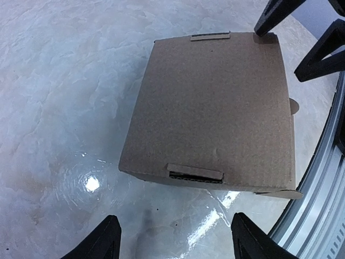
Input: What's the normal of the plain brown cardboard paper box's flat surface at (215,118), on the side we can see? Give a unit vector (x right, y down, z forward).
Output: x=-0.32, y=-0.35, z=-0.88
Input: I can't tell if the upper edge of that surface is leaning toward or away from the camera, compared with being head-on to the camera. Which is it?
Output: Away
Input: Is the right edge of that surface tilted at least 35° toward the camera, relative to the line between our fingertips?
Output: No
